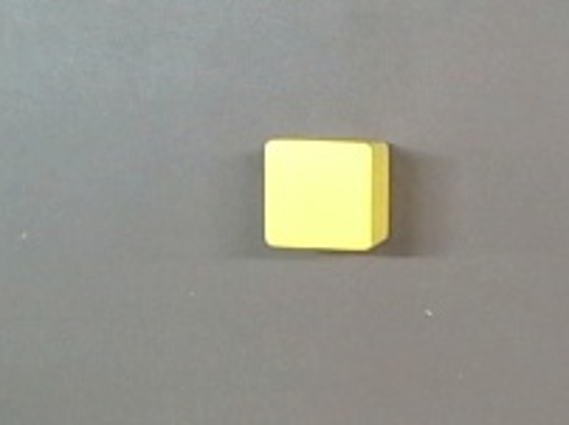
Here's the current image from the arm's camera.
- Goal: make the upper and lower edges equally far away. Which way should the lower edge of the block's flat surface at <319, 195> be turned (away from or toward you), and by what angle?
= 0 deg
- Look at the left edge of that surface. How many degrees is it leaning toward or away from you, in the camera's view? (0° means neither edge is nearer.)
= away by 12 deg
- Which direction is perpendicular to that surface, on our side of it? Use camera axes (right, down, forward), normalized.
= [-0.23, 0.01, -0.97]
